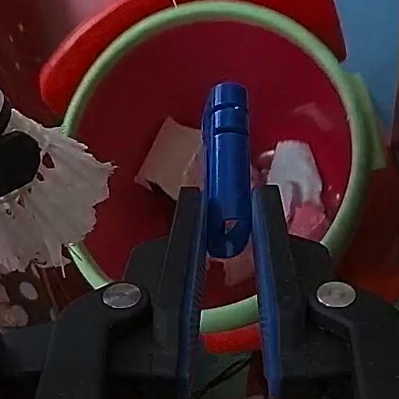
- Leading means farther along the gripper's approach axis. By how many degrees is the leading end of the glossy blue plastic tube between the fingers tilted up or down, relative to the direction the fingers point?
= 39° up.
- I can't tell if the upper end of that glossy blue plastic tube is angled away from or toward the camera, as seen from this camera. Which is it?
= Away.
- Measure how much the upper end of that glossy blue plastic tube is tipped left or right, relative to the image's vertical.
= 1° left.
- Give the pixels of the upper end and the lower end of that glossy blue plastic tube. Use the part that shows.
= (224, 82) and (228, 259)
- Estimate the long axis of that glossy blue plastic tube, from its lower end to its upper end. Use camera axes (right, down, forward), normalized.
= x=0.01, y=-0.93, z=0.36
